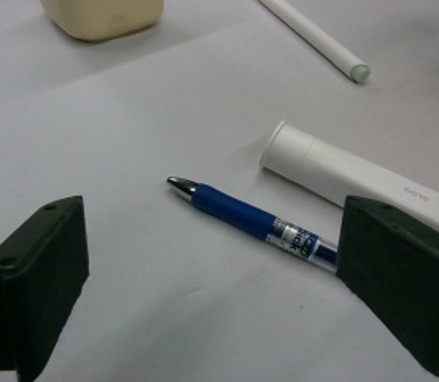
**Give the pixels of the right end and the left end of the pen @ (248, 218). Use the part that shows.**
(338, 261) and (167, 179)

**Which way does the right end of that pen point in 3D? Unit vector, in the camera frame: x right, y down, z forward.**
[0.89, 0.42, -0.19]

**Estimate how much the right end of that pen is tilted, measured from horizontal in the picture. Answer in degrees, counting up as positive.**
-26

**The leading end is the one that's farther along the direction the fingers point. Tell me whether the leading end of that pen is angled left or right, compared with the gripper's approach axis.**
left

